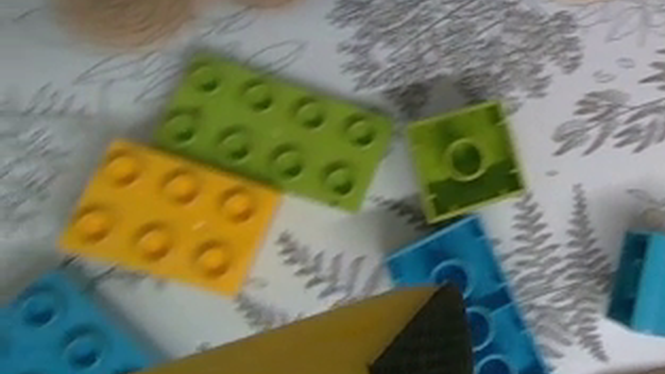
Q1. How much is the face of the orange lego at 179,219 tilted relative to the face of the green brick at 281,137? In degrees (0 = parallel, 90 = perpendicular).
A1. 2 degrees

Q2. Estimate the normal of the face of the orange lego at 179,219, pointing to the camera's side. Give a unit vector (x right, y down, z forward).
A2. (-0.04, -0.02, -1.00)

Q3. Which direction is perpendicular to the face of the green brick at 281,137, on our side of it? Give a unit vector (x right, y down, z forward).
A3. (-0.03, -0.04, -1.00)

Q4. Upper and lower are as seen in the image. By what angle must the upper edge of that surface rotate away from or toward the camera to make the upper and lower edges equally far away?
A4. turn it 6 degrees toward the camera

